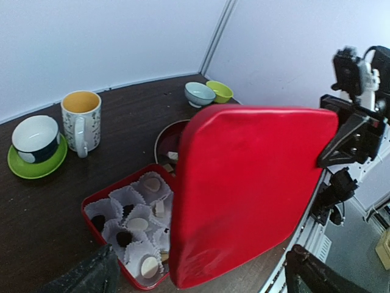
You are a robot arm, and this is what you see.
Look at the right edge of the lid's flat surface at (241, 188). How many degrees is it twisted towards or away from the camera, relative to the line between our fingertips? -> away by 29 degrees
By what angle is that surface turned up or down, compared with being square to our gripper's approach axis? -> down by 4 degrees
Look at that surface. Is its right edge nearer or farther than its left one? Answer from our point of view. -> farther
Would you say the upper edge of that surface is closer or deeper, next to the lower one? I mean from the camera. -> closer
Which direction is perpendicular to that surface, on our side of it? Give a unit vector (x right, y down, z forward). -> x=0.46, y=0.39, z=-0.80
